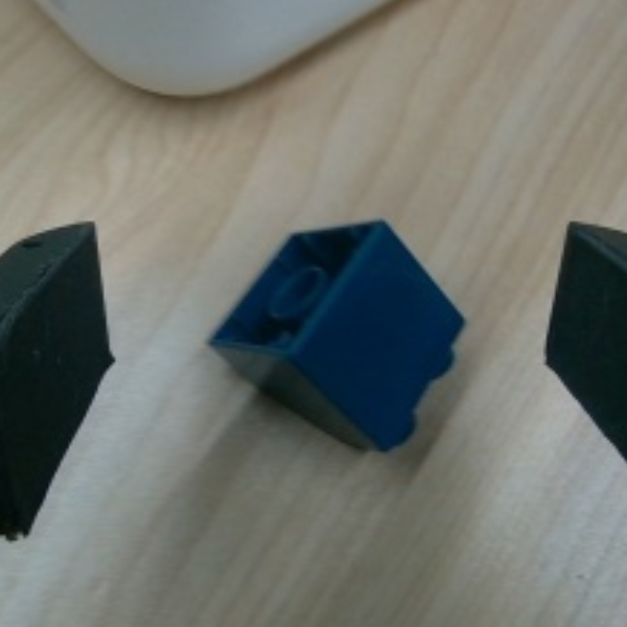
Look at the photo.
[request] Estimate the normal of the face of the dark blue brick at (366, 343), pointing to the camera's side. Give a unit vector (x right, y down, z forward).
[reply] x=0.47, y=0.04, z=-0.88
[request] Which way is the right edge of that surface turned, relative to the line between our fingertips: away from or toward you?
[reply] away
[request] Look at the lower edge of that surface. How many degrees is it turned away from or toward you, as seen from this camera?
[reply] 5° away
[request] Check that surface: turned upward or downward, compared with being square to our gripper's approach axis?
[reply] up
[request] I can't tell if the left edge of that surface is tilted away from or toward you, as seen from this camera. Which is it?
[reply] toward
